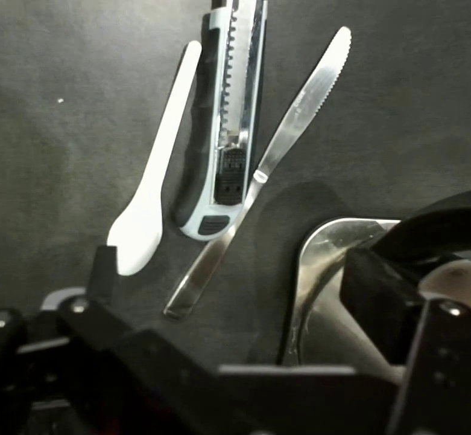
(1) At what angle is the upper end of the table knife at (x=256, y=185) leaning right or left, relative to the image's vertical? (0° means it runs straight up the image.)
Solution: right by 32°
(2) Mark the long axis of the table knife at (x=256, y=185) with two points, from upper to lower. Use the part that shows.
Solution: (x=353, y=30) and (x=172, y=319)
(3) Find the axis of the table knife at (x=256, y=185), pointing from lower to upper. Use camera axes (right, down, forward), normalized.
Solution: [0.52, -0.85, -0.06]
